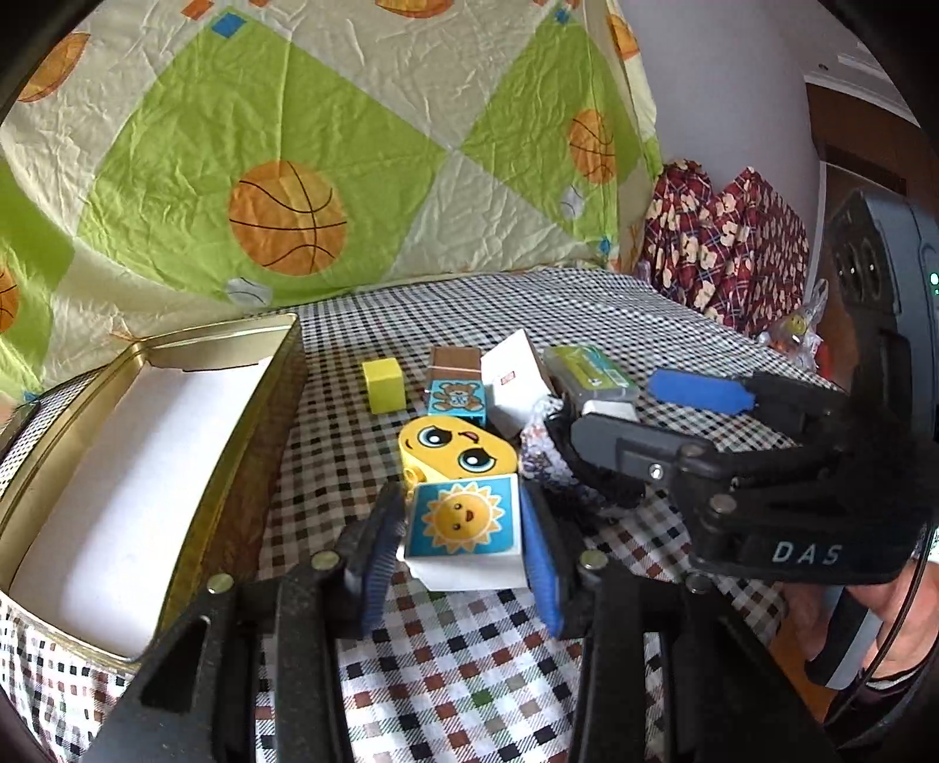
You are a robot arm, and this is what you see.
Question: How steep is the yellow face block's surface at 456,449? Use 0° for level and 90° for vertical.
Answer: 0 deg

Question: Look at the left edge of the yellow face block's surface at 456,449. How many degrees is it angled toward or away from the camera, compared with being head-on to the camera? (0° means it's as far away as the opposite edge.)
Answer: 0 deg

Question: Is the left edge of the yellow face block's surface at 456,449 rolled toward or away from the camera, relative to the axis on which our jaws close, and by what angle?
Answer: 0 deg

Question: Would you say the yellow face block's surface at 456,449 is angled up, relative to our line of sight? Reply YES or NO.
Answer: YES

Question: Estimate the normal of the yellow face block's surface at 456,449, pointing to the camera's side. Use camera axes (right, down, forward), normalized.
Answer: (0.02, -0.87, -0.50)

